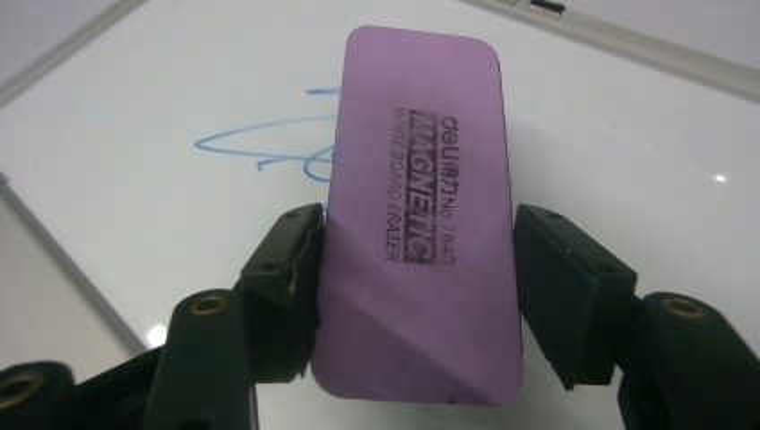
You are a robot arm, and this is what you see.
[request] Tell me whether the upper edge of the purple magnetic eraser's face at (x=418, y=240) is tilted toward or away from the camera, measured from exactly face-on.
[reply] Away from the camera
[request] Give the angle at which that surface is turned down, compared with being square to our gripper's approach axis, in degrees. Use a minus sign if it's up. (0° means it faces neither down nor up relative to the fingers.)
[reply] -37
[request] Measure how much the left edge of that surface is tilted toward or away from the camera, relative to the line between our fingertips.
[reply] 2° toward the camera
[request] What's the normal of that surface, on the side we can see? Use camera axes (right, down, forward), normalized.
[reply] x=0.04, y=-0.33, z=-0.94
